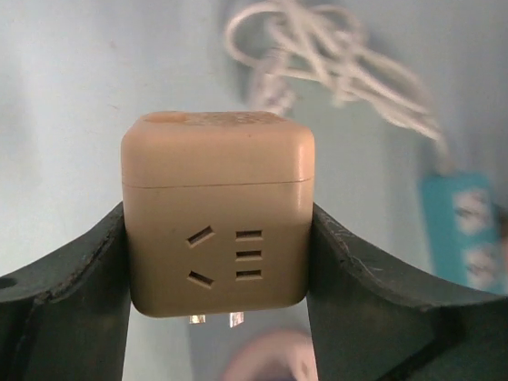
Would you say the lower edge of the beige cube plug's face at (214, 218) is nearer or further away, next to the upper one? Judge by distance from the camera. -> Further away
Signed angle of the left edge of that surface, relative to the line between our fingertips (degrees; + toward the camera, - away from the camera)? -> 5
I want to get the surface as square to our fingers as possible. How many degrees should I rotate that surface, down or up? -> Turn it down by 41°
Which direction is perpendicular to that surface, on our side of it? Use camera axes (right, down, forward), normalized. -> x=0.14, y=0.24, z=-0.96
